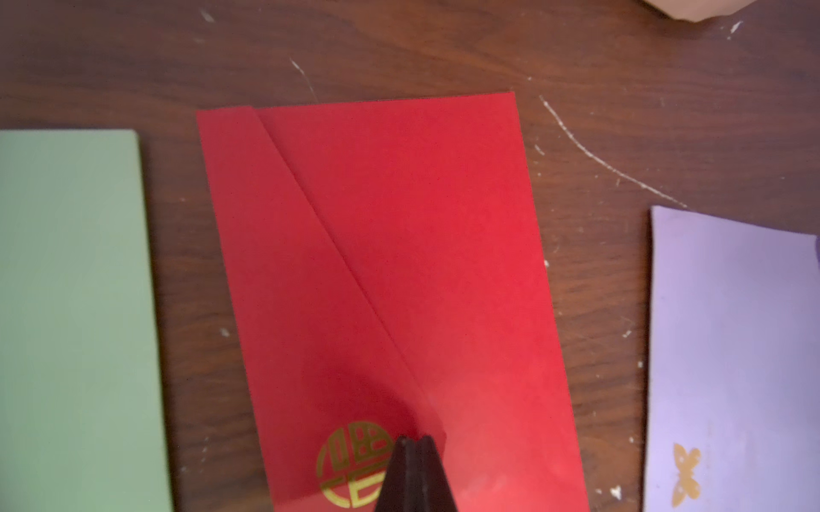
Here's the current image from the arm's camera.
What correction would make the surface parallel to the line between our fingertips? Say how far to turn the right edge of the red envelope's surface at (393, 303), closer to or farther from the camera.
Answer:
Turn it 15° closer to the camera
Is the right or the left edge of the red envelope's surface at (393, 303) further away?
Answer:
Right
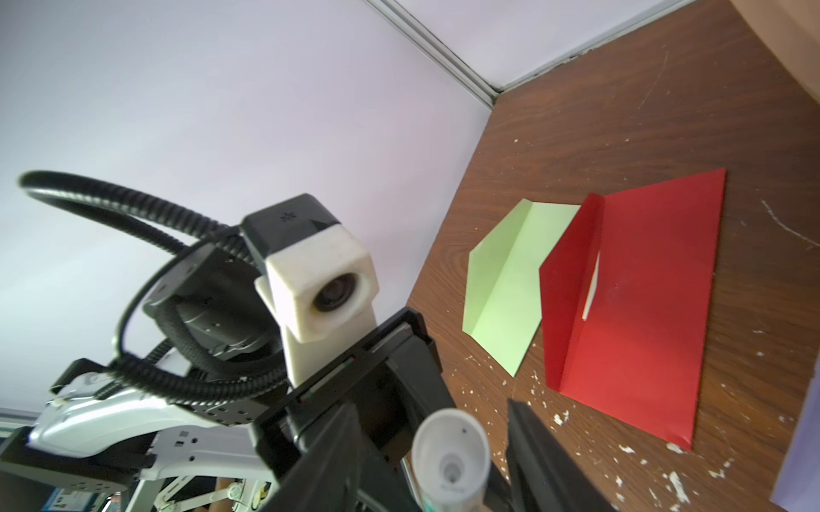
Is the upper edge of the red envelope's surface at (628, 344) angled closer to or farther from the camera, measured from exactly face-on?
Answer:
Farther
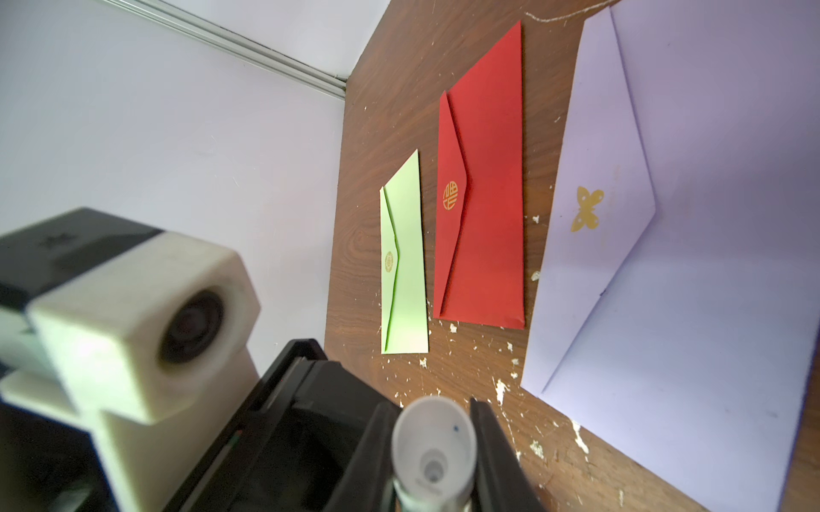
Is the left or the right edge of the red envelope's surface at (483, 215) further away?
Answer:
Left
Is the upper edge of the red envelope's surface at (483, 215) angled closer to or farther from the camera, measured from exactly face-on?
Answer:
Farther
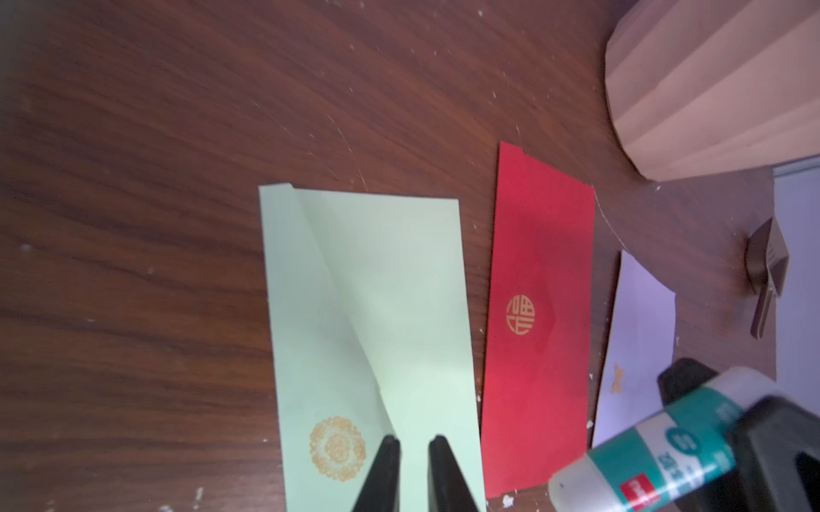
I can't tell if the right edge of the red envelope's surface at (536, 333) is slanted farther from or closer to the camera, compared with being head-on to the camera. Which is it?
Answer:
Farther
